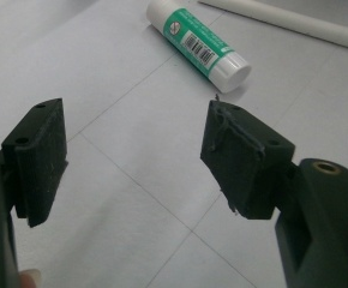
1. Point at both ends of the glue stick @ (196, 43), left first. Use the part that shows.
(148, 4) and (242, 81)
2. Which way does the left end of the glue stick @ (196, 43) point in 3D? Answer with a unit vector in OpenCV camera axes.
x=-0.61, y=-0.72, z=0.34
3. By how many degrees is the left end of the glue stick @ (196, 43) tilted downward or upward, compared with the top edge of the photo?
39 degrees up.
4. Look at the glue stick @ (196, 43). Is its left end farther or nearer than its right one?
Farther.
